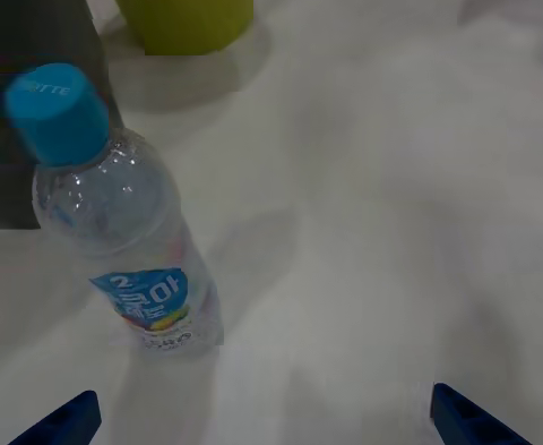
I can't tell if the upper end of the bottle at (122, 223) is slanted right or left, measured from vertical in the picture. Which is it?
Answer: left
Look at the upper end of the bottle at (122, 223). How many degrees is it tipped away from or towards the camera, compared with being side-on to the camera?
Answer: 45 degrees towards
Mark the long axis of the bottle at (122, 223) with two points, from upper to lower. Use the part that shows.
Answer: (30, 70) and (200, 353)
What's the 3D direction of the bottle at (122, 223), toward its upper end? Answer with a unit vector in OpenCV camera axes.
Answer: x=-0.14, y=-0.68, z=-0.72
